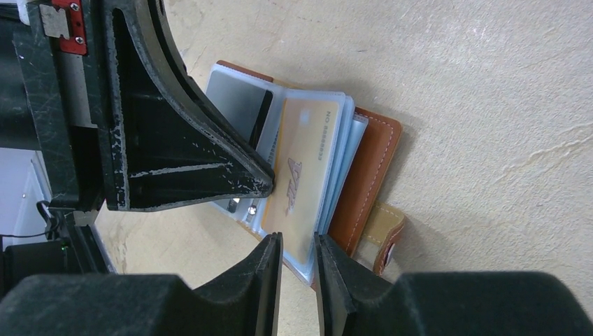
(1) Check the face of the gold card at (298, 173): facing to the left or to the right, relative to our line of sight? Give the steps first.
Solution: Normal (right, down, forward): (-0.80, -0.06, -0.60)
Result: left
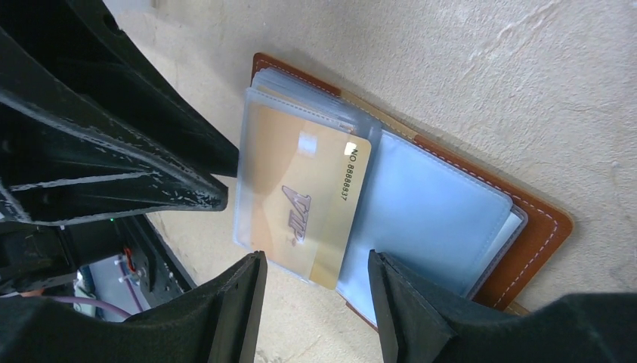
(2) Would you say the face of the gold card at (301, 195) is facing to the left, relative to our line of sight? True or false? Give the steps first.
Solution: Normal (right, down, forward): (-0.47, 0.34, -0.81)
Result: true
